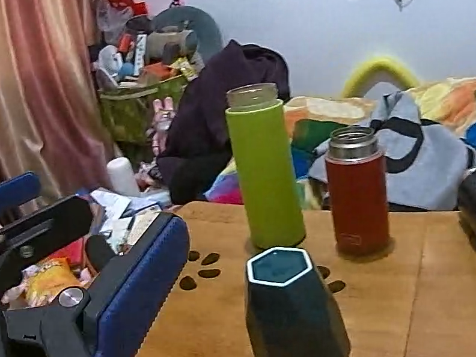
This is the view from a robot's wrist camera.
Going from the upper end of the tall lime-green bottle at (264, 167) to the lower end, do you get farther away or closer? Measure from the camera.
Farther away
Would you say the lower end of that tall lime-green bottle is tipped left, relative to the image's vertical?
No
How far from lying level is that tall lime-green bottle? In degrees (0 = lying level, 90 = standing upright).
89 degrees
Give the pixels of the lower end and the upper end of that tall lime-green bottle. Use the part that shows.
(281, 248) and (250, 85)
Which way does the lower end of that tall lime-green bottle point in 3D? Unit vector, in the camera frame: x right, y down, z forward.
x=0.20, y=0.92, z=0.35
